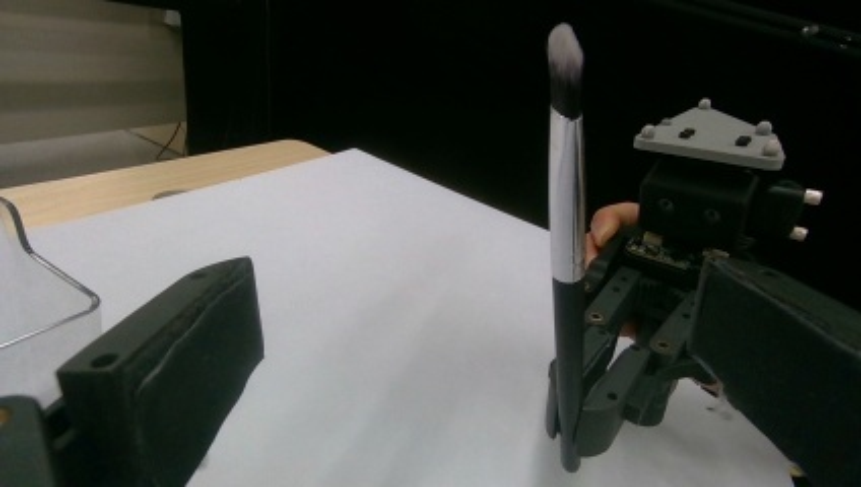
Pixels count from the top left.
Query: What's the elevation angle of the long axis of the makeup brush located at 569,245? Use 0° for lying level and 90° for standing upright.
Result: 61°
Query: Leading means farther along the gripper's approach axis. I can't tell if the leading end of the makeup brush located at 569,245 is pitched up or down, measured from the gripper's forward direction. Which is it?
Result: Down
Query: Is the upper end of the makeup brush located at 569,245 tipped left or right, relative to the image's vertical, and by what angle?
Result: Left by 1°
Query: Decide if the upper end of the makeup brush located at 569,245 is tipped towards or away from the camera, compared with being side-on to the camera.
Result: Towards the camera
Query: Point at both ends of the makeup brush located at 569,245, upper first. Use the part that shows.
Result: 566,22 and 570,470
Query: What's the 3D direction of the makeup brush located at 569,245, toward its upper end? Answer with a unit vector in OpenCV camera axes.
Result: (-0.20, -0.77, -0.60)
